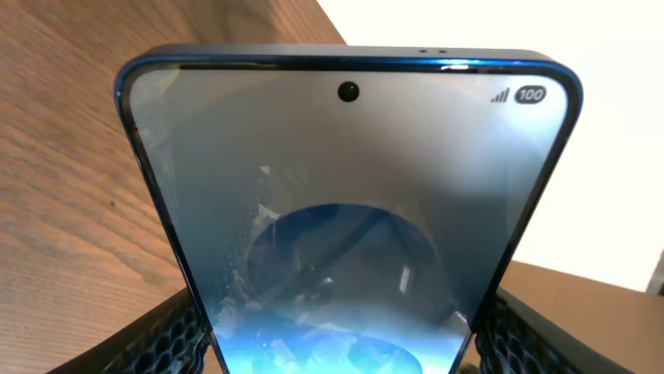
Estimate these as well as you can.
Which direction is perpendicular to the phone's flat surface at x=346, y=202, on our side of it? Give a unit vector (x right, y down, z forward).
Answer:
(-0.04, 0.52, -0.85)
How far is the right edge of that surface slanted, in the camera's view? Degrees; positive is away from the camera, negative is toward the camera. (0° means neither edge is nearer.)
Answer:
0
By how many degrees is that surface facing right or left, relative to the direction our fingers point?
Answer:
1° left.
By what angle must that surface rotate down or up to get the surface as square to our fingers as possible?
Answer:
Turn it 6° up.
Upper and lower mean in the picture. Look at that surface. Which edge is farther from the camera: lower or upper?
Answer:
Lower.
